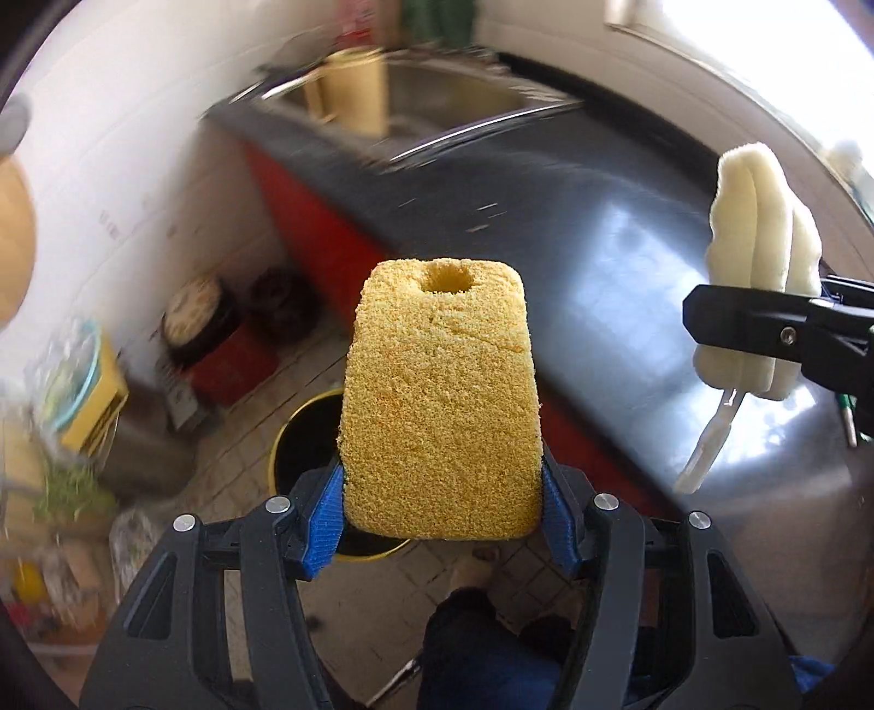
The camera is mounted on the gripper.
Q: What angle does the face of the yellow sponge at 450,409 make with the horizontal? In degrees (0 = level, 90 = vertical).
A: 2°
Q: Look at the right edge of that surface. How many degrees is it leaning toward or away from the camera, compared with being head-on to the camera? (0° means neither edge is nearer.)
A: 4° away from the camera
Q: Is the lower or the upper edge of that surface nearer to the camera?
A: the lower edge
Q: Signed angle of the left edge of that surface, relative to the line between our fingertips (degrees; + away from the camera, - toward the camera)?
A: -1
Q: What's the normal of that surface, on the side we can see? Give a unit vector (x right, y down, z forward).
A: (0.02, -0.43, -0.90)
